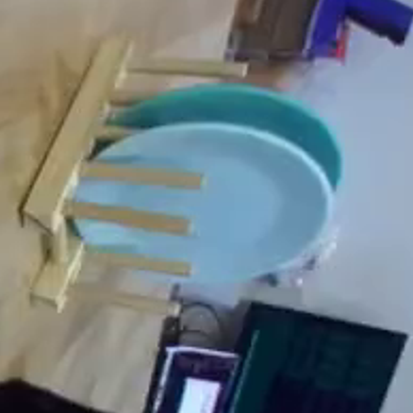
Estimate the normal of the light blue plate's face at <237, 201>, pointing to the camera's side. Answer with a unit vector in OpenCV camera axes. [-0.11, 0.72, -0.68]
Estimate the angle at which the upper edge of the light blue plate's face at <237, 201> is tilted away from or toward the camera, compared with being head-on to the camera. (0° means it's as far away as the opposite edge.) 46 degrees toward
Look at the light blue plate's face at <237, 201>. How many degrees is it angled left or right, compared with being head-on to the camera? 7 degrees left
